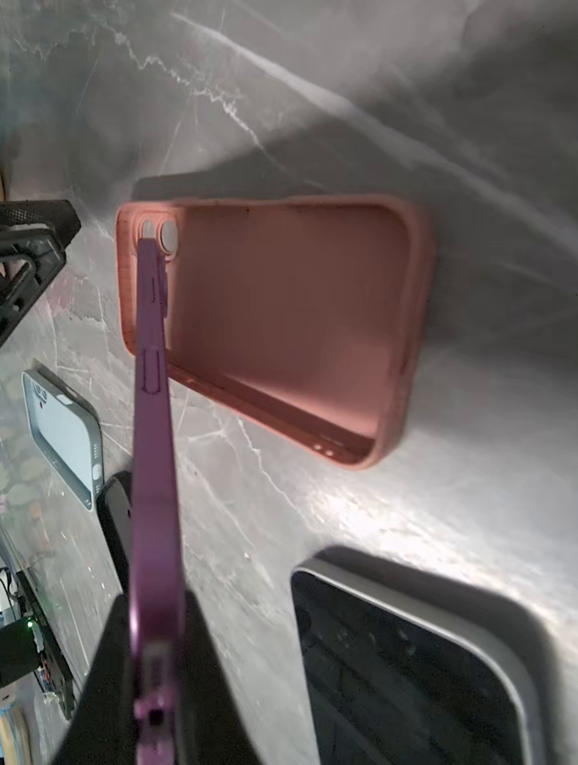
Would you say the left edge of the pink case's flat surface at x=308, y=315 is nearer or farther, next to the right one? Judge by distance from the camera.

farther

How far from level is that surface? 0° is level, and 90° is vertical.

1 degree

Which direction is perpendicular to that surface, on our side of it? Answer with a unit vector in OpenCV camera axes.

x=-0.64, y=0.19, z=-0.75

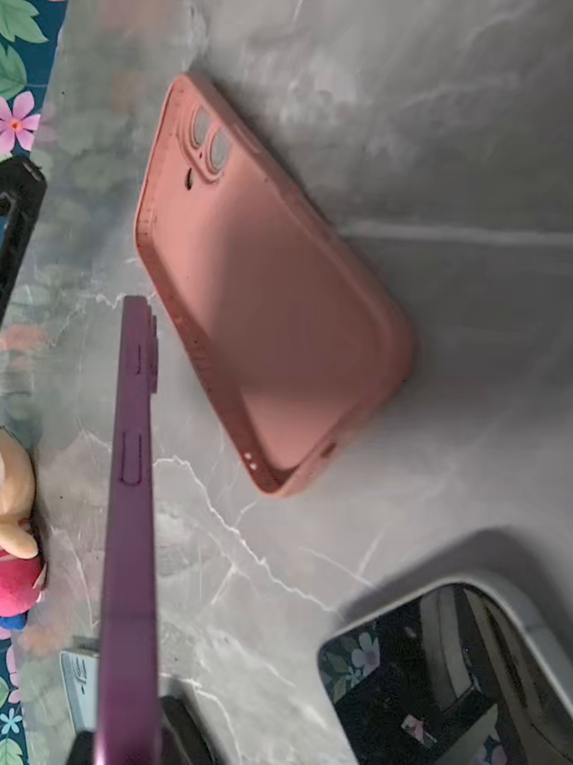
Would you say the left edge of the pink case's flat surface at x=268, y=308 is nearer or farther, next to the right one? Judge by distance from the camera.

farther

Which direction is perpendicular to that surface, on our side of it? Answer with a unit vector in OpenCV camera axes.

x=-0.75, y=0.05, z=-0.66

